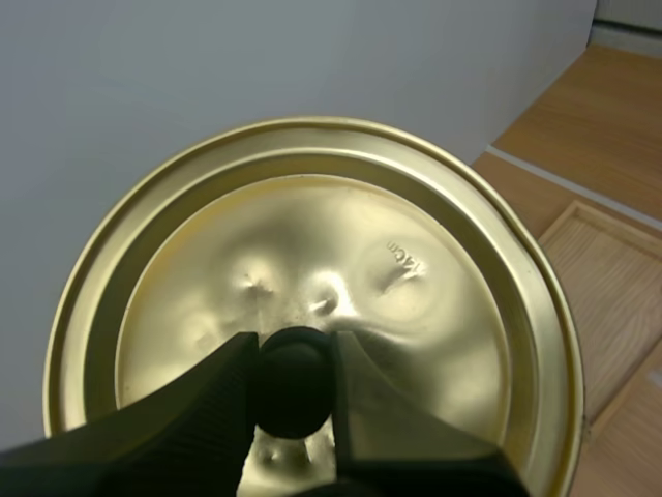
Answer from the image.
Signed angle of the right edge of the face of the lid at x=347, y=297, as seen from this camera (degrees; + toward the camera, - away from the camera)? 4
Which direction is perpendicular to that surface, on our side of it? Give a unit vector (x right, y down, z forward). (-0.11, -0.13, -0.99)
